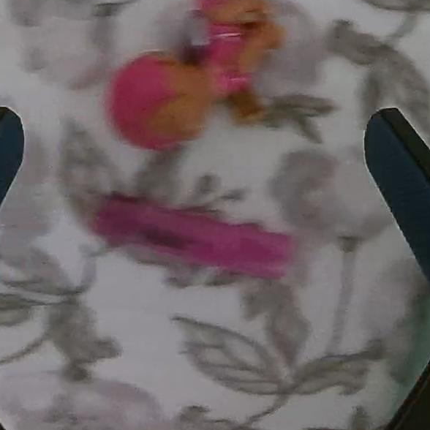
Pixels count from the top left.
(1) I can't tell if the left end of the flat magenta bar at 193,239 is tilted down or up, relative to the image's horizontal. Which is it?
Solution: up
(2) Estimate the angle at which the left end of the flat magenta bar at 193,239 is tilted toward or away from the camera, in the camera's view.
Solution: toward the camera by 4°
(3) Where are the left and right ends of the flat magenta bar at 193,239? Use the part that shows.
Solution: 97,210 and 291,259
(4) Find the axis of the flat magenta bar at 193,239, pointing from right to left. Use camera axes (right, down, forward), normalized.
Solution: [-0.96, -0.25, -0.09]
